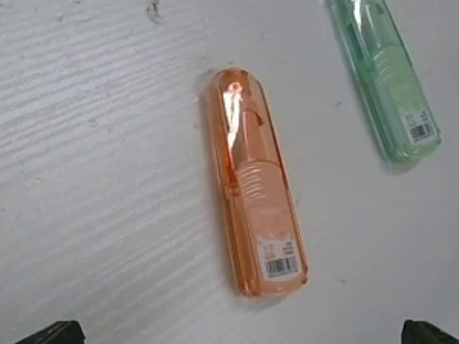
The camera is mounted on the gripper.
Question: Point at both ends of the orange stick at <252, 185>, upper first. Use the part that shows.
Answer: <227, 68> and <276, 296>

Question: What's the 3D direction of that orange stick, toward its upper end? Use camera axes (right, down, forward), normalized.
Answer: x=-0.20, y=-0.96, z=0.22

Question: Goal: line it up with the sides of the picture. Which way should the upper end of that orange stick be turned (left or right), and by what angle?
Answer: Turn it 12° right.

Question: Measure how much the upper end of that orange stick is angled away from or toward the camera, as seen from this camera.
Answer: 11° away.

